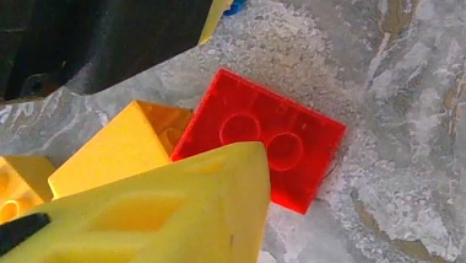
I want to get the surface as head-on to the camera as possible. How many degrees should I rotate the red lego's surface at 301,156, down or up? Turn it up by 17°.
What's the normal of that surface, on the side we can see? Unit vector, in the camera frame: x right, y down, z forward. x=0.03, y=0.24, z=-0.97
